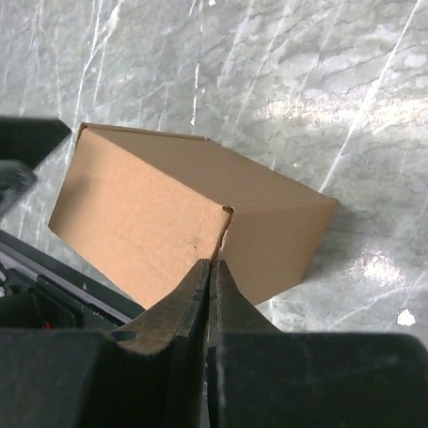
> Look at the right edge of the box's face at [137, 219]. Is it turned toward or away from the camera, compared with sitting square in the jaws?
toward
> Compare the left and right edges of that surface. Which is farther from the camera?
left
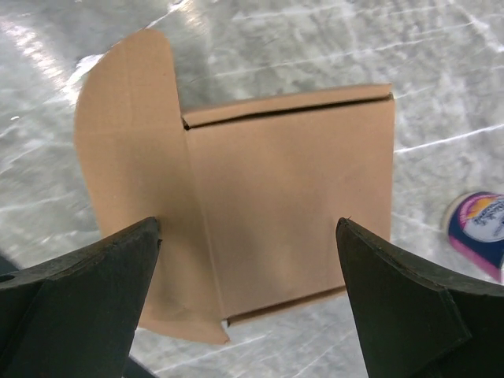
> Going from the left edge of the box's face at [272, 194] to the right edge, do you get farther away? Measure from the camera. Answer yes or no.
yes
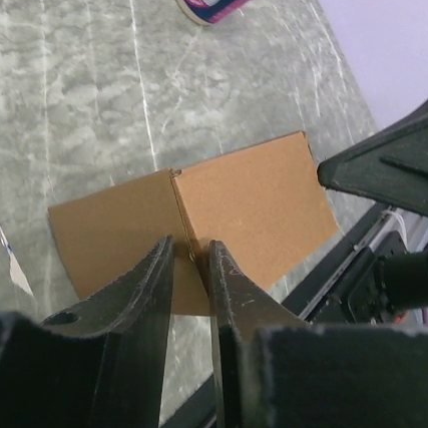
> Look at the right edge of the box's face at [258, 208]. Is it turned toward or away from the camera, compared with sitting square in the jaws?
away
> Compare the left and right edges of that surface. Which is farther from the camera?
right
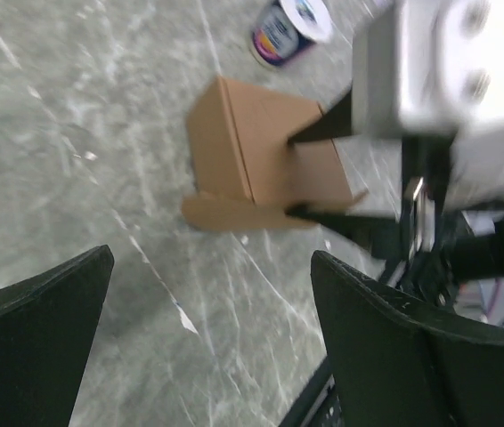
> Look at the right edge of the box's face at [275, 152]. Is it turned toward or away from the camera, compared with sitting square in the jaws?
away
